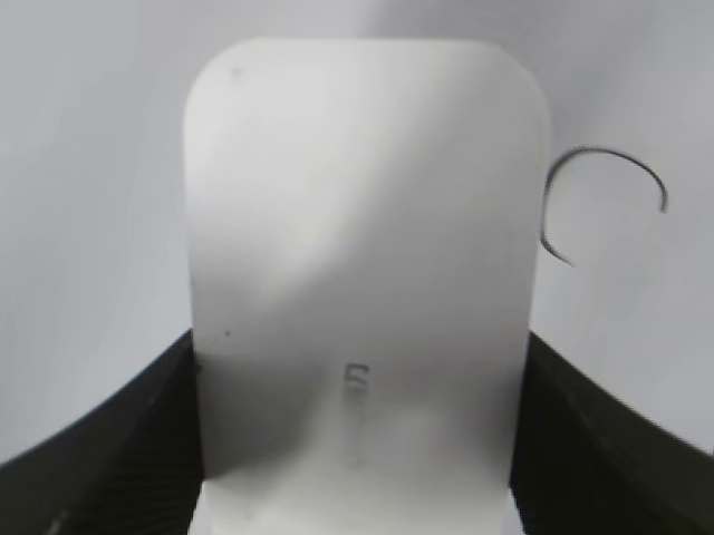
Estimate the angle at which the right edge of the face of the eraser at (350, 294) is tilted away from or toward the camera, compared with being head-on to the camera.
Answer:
toward the camera by 4°
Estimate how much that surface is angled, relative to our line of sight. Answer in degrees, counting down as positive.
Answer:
19
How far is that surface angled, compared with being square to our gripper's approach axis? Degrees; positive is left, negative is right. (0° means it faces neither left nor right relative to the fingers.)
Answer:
4
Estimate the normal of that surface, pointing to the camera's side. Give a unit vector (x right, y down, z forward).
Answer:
(-0.05, 0.28, -0.96)
